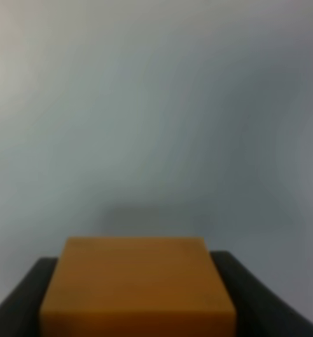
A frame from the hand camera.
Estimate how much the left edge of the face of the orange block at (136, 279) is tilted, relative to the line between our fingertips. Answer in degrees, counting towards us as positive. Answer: 1
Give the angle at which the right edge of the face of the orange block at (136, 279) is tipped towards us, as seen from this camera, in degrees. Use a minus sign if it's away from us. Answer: -6
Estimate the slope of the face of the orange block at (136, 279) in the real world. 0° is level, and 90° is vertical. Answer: 85 degrees.
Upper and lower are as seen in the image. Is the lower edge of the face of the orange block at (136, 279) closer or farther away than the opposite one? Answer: Closer.
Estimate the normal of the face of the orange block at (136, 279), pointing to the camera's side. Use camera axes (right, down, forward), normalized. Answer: (0.07, -0.95, -0.31)
